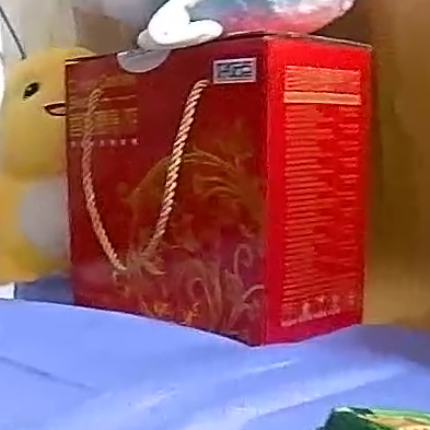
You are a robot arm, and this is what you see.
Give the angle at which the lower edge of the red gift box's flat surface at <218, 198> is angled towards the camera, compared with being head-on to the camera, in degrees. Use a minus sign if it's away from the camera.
-6

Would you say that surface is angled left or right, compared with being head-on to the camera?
left

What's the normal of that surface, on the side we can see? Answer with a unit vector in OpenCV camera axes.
(-0.70, 0.09, -0.71)

